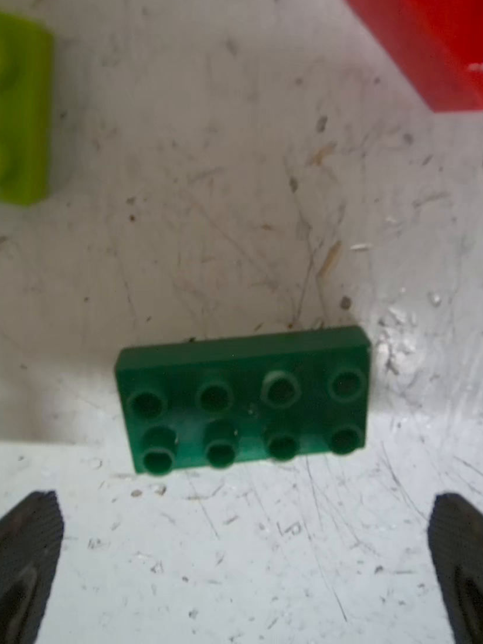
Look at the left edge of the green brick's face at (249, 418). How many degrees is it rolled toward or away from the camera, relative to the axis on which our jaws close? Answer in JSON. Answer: {"direction": "toward", "degrees": 3}
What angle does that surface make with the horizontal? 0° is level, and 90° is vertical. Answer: 2°
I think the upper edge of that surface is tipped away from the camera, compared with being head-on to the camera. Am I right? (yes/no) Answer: no
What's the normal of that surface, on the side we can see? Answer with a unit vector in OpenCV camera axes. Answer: [0.05, 0.42, -0.91]
